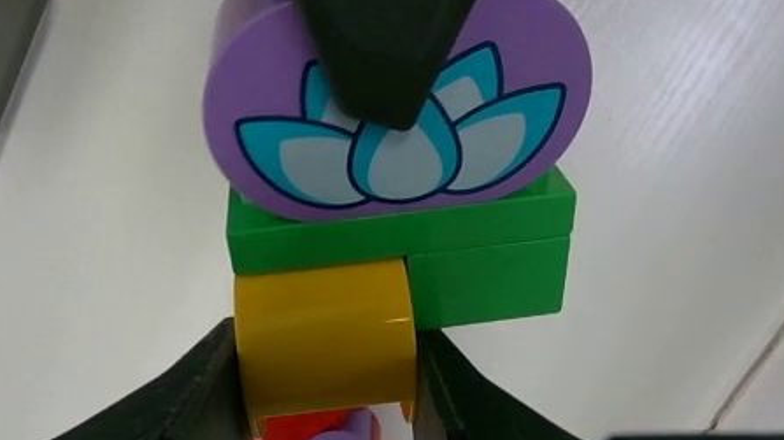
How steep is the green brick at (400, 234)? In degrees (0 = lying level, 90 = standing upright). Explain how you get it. Ends: right (577, 213); left (228, 253)
Axis, left to right (right, down, forward): [0.99, -0.11, 0.04]
Up: [0.00, 0.22, -0.98]
Result: 4°.
